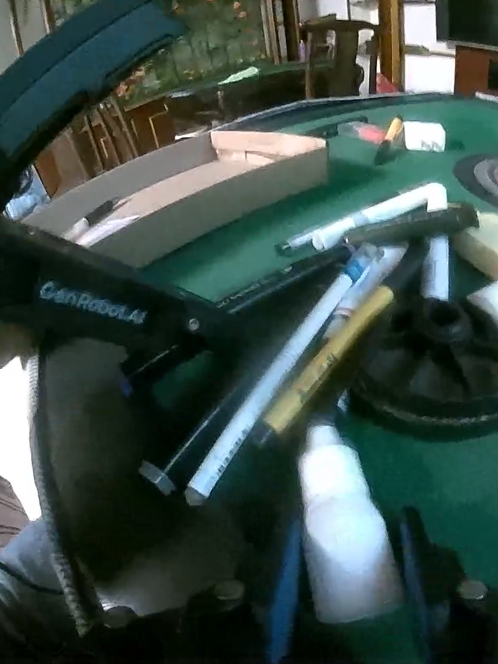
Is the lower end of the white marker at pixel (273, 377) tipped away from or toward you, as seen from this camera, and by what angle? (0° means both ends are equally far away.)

toward me by 31 deg

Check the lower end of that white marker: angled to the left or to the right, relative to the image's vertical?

to the left

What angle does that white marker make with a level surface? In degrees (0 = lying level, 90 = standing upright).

1 deg

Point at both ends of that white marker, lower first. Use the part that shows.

(190, 504) and (364, 256)

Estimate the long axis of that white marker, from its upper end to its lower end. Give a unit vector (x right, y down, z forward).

(-0.55, 0.67, -0.50)

